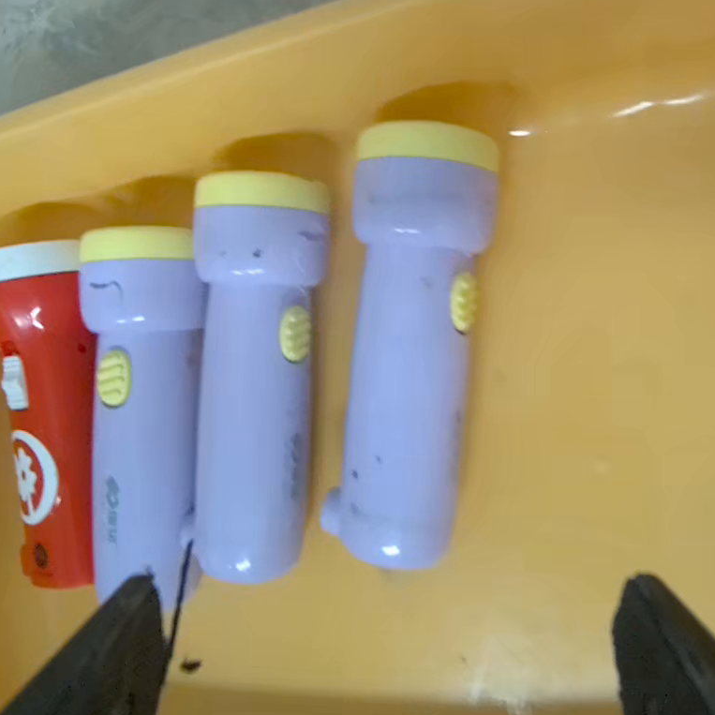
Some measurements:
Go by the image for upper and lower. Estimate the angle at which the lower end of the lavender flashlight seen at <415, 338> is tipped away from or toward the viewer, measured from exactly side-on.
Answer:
Away by 5°.
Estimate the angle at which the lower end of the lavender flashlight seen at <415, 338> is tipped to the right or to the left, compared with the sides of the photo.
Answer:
Left by 5°.
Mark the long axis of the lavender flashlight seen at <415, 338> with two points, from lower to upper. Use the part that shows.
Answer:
<394, 569> and <436, 122>
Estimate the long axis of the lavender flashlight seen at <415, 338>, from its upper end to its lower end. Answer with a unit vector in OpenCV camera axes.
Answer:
[-0.10, 0.99, 0.12]
